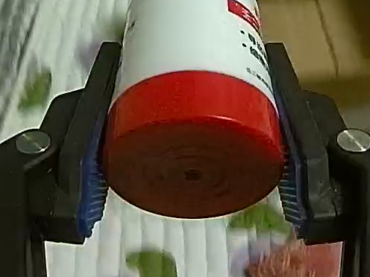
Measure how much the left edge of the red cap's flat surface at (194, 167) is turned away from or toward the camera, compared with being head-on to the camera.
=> 3° away
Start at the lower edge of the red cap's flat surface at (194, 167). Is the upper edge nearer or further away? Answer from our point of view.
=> nearer
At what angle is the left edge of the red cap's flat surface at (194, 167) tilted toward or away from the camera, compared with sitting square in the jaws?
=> 2° away
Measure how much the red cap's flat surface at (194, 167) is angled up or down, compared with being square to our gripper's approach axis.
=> 11° down
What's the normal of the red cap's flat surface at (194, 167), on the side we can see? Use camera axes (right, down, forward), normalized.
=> (-0.04, 0.78, -0.63)
